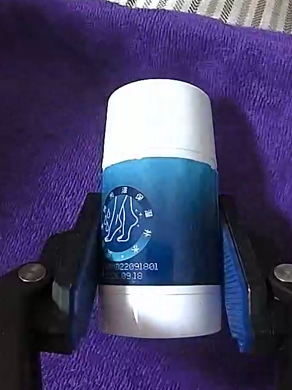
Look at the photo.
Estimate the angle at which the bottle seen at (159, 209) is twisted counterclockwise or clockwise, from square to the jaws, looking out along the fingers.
clockwise by 1°
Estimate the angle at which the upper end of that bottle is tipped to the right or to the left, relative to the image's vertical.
to the right by 1°
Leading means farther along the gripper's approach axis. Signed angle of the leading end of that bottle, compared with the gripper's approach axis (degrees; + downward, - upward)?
-46
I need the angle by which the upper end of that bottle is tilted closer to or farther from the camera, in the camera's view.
farther from the camera by 16°
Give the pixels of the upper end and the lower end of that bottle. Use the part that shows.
(161, 79) and (156, 338)
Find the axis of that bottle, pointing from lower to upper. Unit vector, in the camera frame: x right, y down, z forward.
[0.03, -0.96, 0.27]
